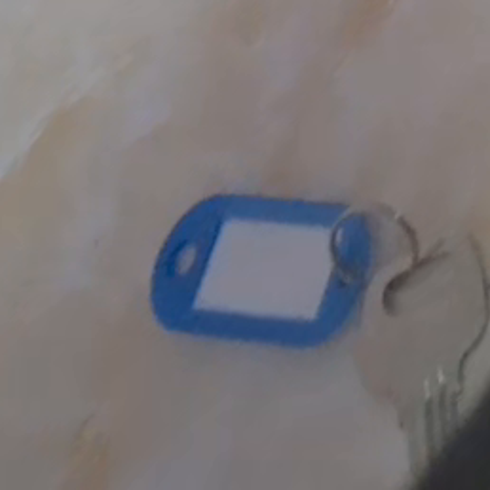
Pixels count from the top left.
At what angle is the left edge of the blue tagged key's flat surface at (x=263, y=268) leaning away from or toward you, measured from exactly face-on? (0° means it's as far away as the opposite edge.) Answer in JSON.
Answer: {"direction": "away", "degrees": 38}
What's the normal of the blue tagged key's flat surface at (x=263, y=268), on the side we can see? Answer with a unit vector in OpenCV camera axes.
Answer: [-0.61, -0.19, -0.77]
